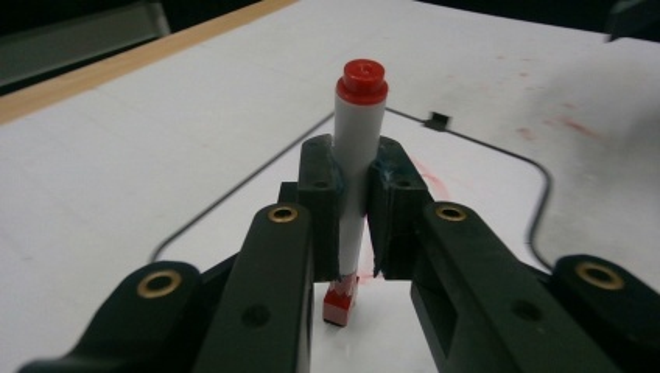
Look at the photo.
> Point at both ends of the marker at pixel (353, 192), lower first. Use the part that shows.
(342, 325) and (364, 59)
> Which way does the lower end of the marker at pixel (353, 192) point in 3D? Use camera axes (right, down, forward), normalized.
x=-0.03, y=0.84, z=0.55
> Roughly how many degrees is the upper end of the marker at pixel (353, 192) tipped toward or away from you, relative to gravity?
away by 12 degrees
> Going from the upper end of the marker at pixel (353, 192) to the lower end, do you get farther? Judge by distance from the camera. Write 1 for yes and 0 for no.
1
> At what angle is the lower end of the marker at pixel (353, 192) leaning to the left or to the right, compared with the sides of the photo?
left by 5 degrees
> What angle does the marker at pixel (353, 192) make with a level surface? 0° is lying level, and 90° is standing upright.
78 degrees
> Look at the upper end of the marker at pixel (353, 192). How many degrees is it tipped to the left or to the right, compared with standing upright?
right by 1 degree
